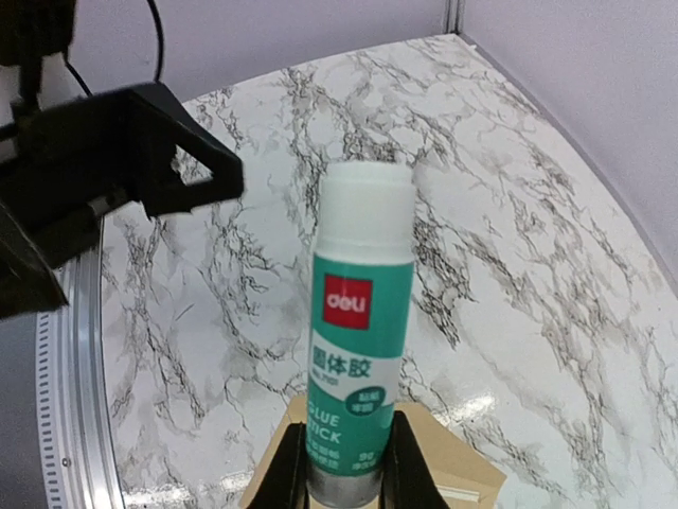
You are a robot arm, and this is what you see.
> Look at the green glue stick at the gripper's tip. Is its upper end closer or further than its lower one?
Closer
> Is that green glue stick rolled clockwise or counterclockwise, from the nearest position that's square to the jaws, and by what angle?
Clockwise by 4°
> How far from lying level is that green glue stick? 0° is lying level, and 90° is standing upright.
39°
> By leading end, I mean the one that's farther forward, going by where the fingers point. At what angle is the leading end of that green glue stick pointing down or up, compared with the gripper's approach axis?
Up by 74°
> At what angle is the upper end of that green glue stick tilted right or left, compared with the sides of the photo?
Right by 5°
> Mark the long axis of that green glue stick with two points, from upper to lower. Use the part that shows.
<369, 162> and <338, 507>
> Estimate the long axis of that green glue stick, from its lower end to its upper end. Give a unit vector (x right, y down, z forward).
x=0.06, y=-0.98, z=-0.18
